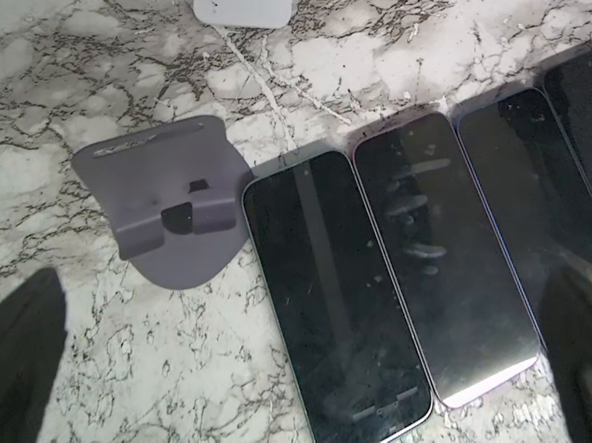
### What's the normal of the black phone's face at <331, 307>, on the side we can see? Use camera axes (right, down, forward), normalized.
[0.10, 0.06, -0.99]

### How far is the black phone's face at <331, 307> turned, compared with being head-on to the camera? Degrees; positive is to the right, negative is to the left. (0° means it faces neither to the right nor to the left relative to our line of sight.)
10

